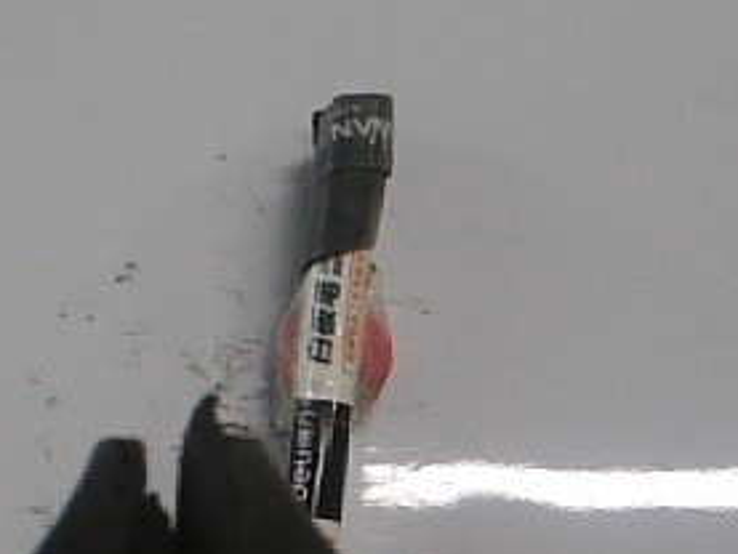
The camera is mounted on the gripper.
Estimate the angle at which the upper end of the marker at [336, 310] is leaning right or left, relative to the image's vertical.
Right by 7°.
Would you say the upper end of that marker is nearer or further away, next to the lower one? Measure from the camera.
Further away.
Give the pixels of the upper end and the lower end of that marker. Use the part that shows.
[361, 92] and [311, 531]
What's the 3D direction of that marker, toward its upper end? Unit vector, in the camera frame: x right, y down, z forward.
[0.11, -0.97, 0.21]
